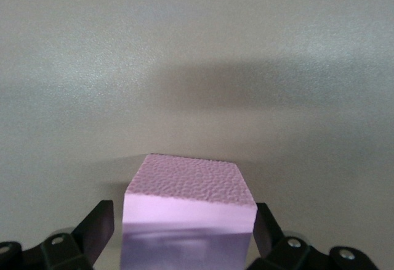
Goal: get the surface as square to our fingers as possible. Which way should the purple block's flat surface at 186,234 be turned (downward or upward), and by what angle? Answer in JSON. {"turn": "up", "degrees": 5}
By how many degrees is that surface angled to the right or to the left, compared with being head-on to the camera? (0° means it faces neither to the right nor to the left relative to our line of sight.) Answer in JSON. {"direction": "left", "degrees": 3}
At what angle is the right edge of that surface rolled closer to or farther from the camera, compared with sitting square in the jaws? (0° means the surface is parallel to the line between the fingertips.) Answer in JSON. {"direction": "none", "degrees": 0}
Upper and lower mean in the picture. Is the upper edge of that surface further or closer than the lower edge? closer
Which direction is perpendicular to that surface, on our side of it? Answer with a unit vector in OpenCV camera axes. (0.00, 0.21, -0.98)
